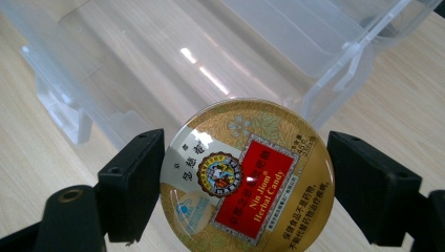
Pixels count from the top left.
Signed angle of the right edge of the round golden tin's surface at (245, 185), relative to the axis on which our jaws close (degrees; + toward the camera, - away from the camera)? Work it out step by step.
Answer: Normal (right, down, forward): [-0.04, -0.01, -1.00]
Line between the fingertips: [1.00, 0.01, 0.01]
Result: 3
